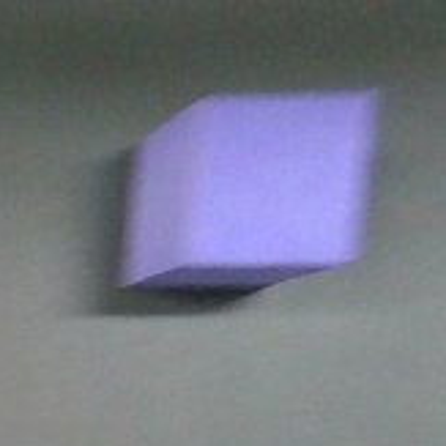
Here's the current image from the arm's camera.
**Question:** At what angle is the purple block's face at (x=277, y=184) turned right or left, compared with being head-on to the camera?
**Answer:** 26° right.

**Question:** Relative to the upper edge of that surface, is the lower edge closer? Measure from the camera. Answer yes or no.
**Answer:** Yes.

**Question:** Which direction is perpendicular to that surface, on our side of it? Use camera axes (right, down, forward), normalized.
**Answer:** [0.40, -0.14, -0.91]

